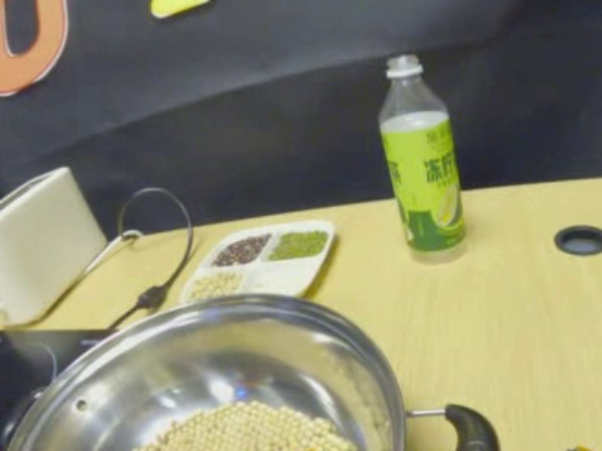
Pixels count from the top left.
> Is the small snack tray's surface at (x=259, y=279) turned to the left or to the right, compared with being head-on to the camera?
Left.
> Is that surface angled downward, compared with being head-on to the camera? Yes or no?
No.
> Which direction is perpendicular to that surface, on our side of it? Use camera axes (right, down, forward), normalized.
[-0.32, -0.85, -0.42]
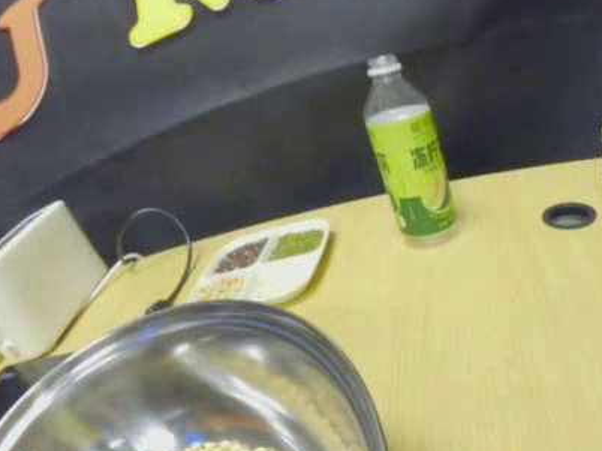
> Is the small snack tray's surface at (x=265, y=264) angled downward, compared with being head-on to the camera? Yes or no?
No.
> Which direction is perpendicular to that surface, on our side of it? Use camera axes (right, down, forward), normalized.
[-0.39, -0.82, -0.41]
